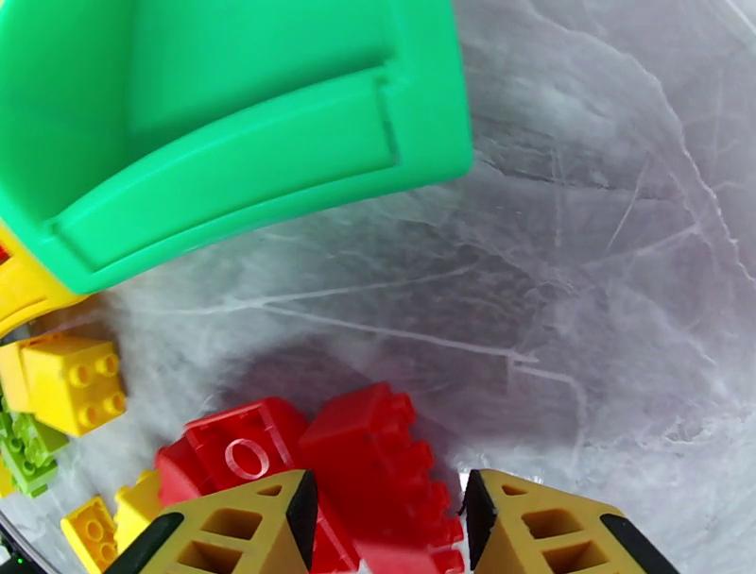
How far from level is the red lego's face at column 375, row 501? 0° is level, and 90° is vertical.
2°
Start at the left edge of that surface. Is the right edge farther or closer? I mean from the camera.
closer
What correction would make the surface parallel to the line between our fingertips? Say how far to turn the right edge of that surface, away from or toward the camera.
turn it away from the camera by 6°
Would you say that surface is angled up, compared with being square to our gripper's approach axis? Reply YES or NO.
YES
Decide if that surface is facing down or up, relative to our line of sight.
down
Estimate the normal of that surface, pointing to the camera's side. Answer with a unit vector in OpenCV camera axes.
(-0.13, 0.09, -0.99)
